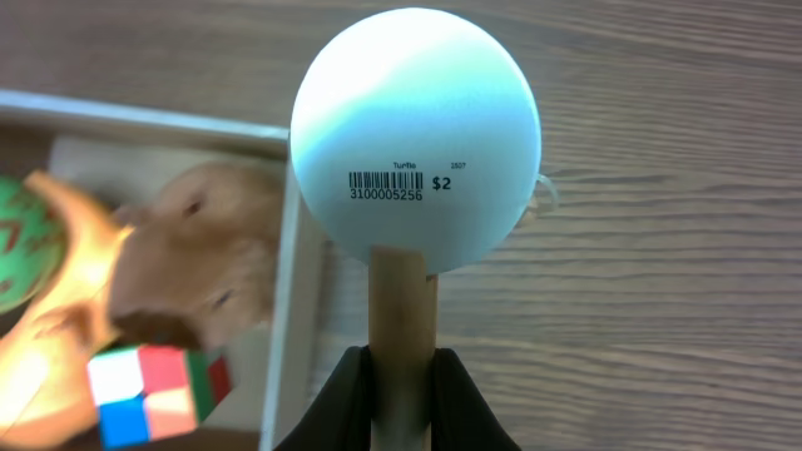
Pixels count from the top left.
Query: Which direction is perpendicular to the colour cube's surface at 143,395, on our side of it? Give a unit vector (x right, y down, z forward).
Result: (0.07, 0.03, -1.00)
